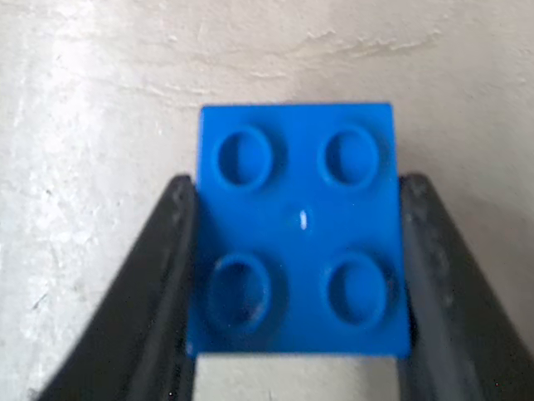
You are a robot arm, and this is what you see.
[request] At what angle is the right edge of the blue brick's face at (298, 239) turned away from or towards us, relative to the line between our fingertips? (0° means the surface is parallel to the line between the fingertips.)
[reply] 1 deg towards.
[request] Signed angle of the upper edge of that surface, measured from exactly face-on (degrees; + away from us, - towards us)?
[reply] -4
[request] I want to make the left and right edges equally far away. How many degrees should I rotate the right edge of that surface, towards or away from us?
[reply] Turn it 1 deg away from us.
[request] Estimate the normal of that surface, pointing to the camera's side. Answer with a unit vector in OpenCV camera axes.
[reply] x=-0.07, y=0.02, z=-1.00
